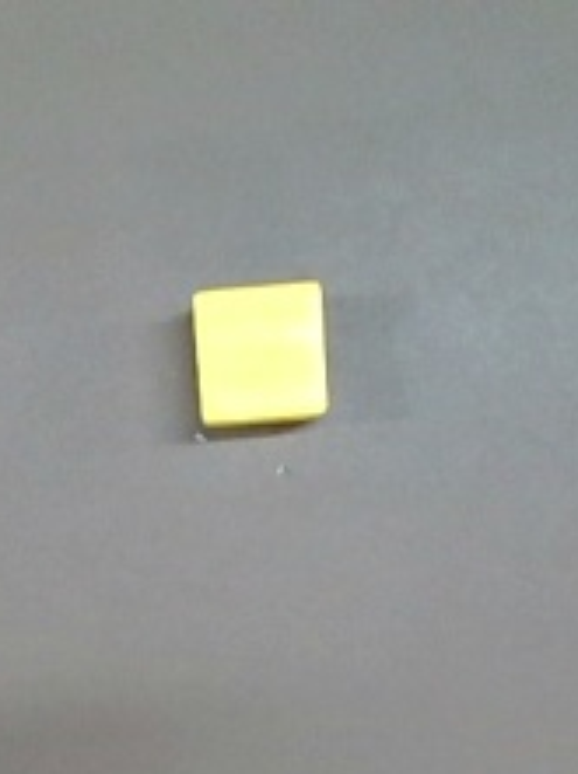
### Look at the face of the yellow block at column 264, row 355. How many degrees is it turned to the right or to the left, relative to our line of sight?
2° left

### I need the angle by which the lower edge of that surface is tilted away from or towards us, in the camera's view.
3° towards

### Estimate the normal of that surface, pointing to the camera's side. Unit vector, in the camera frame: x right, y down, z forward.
[-0.02, -0.03, -1.00]

